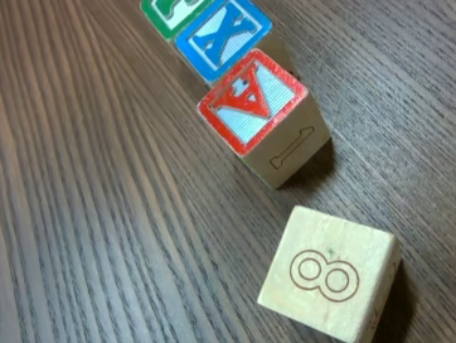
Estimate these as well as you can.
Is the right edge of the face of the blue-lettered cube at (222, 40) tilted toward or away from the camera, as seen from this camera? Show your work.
Normal (right, down, forward): x=-0.44, y=-0.38, z=-0.82
Result: Toward.
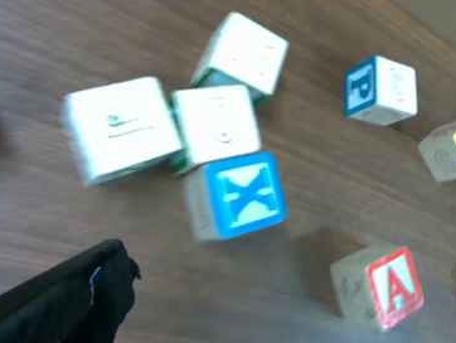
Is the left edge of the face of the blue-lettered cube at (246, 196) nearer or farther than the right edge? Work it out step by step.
Normal (right, down, forward): x=0.37, y=-0.15, z=-0.92
Result: Nearer.
